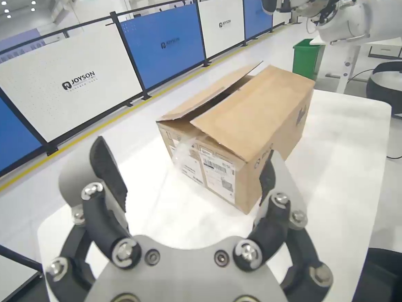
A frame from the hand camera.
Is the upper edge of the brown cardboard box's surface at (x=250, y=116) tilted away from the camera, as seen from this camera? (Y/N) Y
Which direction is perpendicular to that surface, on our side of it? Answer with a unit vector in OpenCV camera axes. x=0.00, y=-0.61, z=-0.79
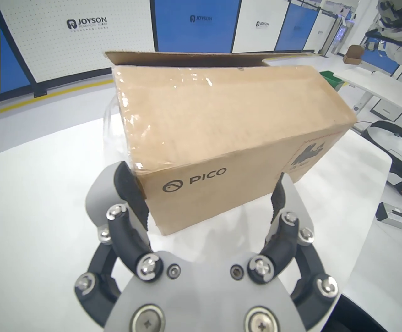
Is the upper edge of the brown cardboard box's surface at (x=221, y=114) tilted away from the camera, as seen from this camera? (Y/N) Y
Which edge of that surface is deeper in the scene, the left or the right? The right edge
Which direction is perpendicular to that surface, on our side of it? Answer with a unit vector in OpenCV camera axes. x=0.17, y=-0.40, z=-0.90
